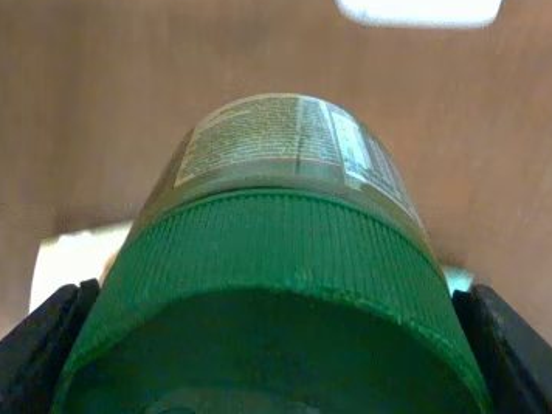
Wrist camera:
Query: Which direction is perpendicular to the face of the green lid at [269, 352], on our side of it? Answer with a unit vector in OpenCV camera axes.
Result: (0.00, 0.35, -0.94)
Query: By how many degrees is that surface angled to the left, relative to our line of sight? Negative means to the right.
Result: 1
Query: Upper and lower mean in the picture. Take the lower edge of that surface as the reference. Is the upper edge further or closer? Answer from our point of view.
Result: Closer
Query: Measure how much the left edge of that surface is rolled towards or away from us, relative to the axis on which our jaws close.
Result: 1 deg away from us
